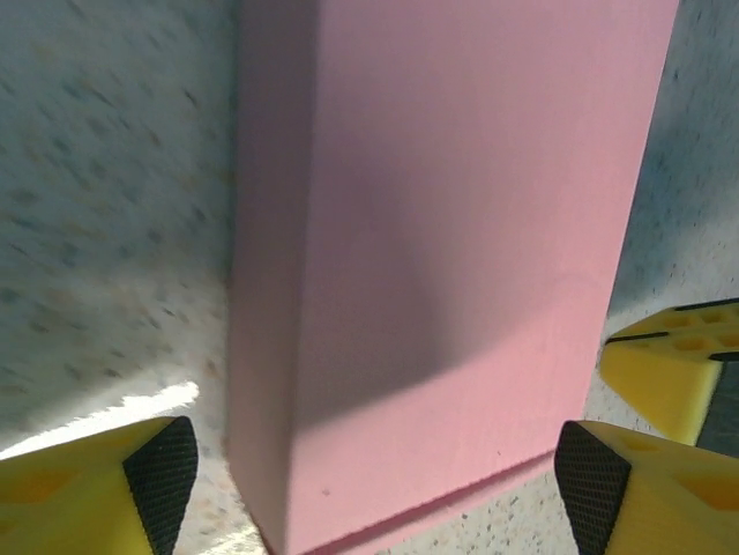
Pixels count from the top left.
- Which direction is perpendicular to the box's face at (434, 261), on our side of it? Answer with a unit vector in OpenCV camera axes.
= [0.50, 0.24, -0.83]
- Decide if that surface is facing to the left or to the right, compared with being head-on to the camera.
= To the right
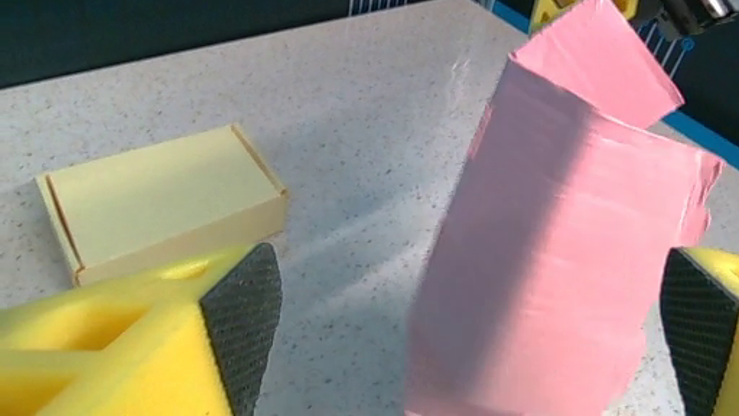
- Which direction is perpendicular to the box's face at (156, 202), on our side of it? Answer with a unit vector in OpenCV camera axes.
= [0.15, -0.68, -0.72]
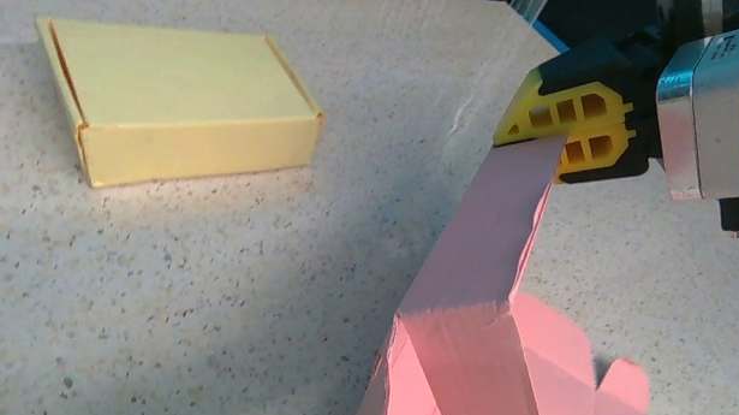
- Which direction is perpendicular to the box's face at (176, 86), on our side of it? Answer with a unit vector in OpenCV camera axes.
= [0.34, -0.68, -0.65]
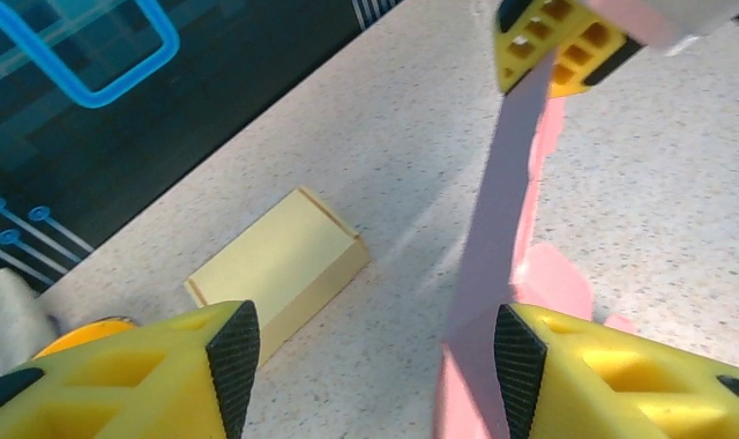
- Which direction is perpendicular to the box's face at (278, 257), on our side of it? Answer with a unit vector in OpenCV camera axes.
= [-0.23, -0.54, -0.81]
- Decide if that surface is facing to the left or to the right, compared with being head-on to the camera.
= To the left
